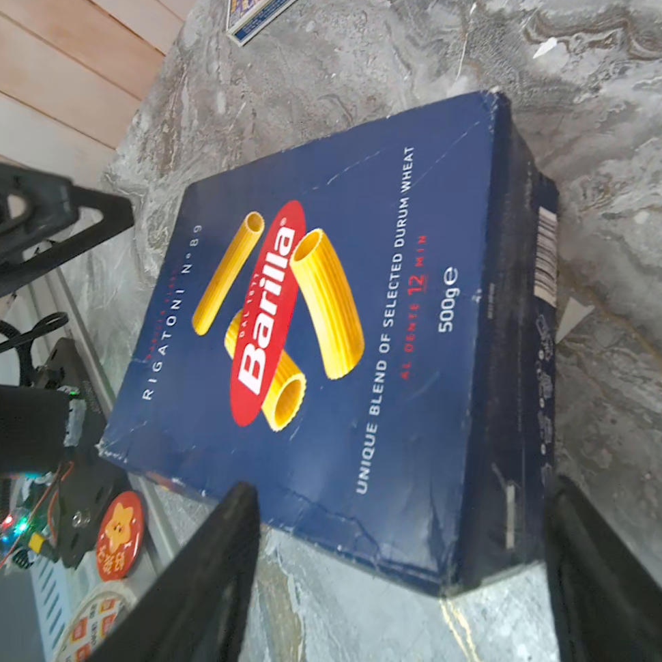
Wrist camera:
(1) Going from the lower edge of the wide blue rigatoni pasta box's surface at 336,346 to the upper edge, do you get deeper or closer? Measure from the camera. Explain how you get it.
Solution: Normal (right, down, forward): x=-0.68, y=-0.23, z=-0.69
Result: deeper
